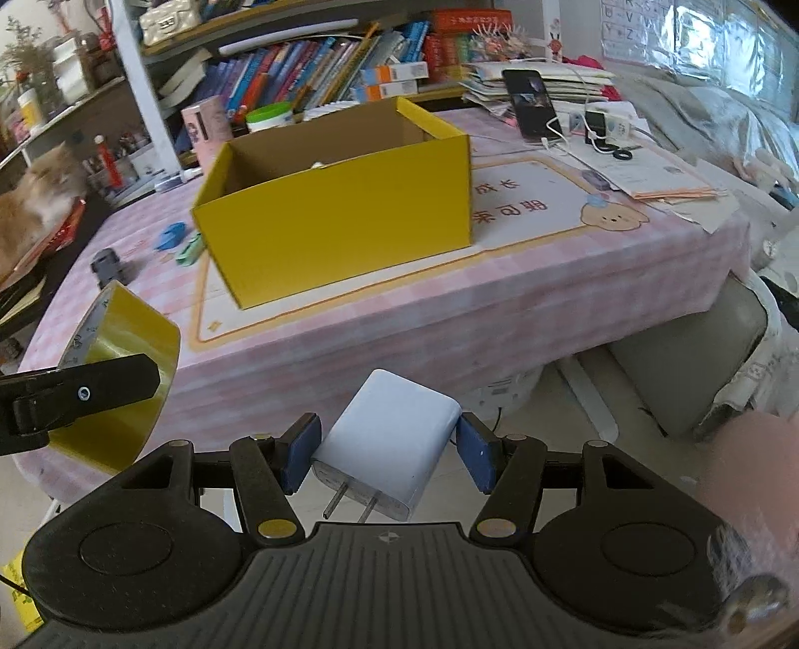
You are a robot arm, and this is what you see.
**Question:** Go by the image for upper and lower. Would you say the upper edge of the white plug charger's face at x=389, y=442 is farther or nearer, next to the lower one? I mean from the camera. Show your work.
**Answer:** Normal (right, down, forward): (0.00, -0.72, -0.70)
Result: Farther.

